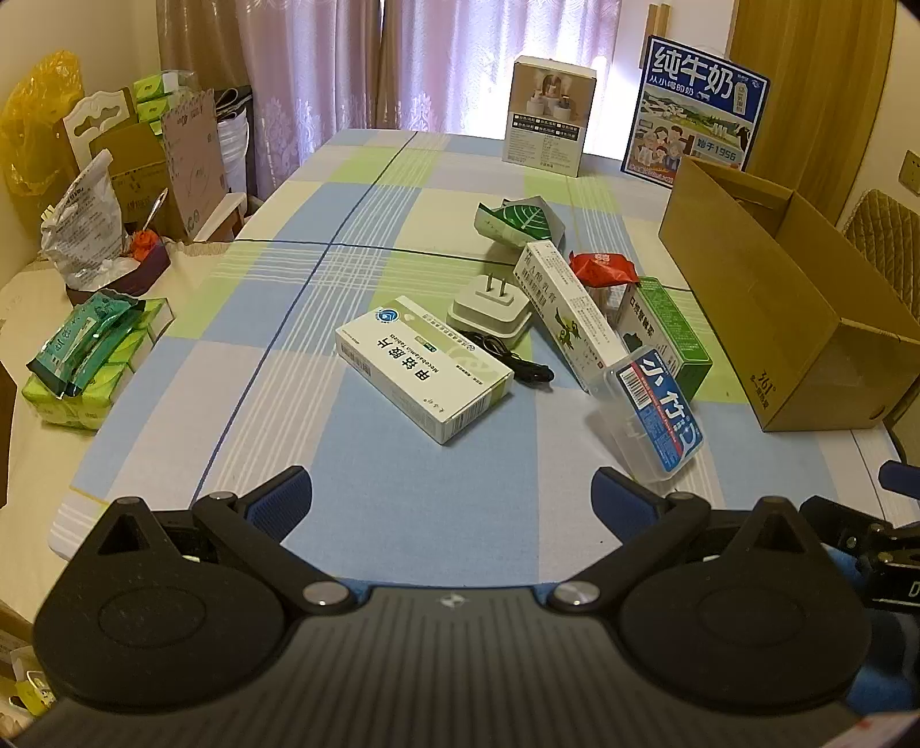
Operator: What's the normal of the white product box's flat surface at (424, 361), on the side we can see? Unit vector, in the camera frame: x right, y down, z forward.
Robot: [0.08, -0.69, -0.72]
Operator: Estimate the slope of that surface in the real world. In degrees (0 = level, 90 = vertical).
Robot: 1 deg
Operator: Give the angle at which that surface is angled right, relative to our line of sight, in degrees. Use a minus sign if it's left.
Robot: 2
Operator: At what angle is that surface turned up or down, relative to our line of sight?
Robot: up by 45 deg
